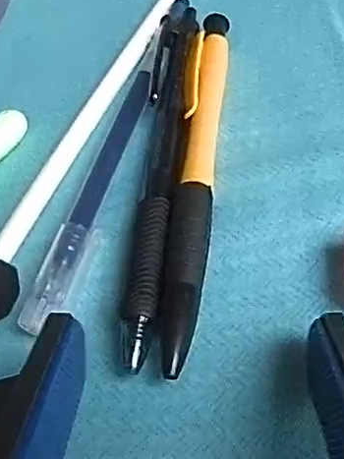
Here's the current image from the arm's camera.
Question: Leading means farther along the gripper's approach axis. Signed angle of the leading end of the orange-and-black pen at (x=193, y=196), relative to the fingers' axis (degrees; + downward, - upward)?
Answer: -34

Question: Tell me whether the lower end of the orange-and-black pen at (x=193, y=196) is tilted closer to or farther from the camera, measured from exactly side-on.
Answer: Closer to the camera

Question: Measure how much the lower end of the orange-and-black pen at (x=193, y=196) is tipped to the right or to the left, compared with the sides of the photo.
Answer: To the left by 7°

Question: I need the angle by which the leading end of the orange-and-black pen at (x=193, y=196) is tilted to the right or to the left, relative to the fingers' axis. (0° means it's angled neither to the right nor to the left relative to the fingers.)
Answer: To the right by 6°

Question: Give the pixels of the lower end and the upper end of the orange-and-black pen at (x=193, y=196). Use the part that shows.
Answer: (x=171, y=379) and (x=216, y=13)

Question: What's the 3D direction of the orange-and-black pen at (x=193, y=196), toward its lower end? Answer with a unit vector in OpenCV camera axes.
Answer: x=-0.12, y=0.81, z=-0.58

